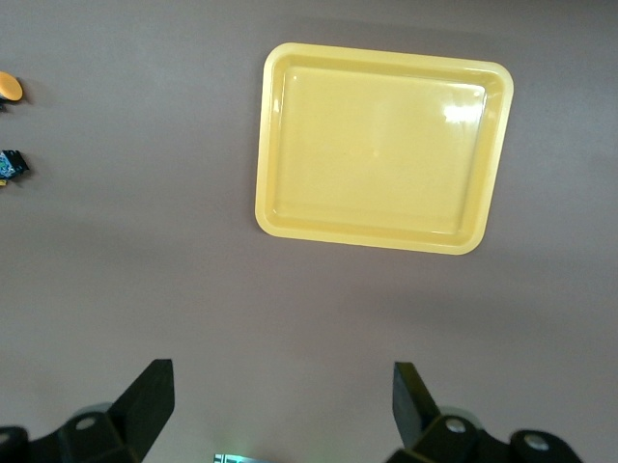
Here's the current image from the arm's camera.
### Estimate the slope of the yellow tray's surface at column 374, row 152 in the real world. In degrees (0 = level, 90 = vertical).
0°.

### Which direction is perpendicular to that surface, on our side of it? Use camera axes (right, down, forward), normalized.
x=-0.05, y=0.23, z=-0.97

